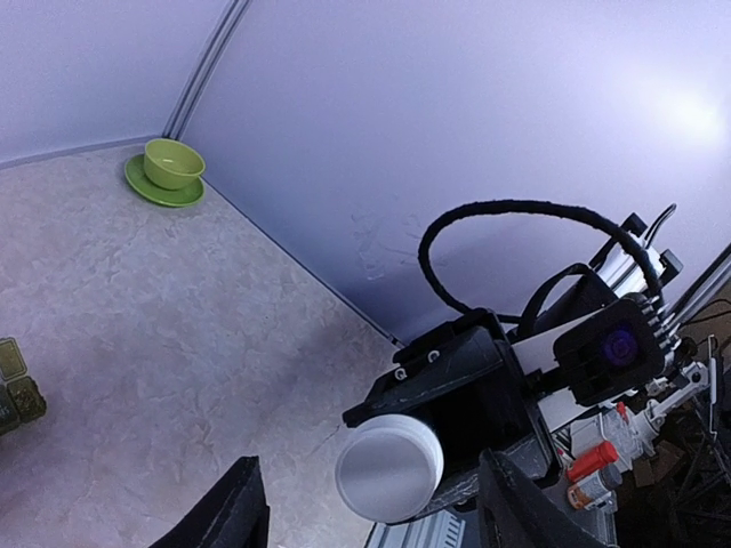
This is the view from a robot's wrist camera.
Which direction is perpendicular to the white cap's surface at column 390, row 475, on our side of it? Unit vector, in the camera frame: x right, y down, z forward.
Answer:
x=-0.12, y=-0.30, z=-0.94
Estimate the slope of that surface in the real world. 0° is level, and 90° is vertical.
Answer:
55°.
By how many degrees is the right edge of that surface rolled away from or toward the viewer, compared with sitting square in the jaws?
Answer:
Toward by 6°.
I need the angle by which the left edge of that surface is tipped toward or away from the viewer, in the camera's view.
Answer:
Away by 4°.
